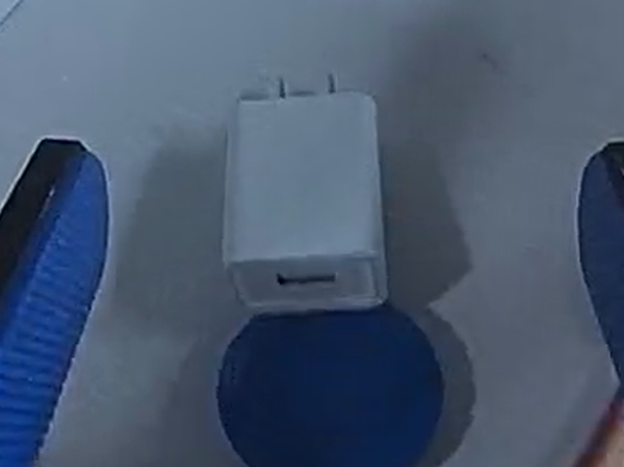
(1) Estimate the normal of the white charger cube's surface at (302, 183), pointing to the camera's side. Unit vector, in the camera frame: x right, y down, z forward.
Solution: x=-0.13, y=-0.51, z=-0.85
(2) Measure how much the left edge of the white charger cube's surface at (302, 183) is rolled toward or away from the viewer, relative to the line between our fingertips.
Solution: 7 degrees away
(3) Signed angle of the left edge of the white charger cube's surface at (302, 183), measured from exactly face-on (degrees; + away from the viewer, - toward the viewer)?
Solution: 9
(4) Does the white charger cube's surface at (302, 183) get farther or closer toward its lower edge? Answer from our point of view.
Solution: closer
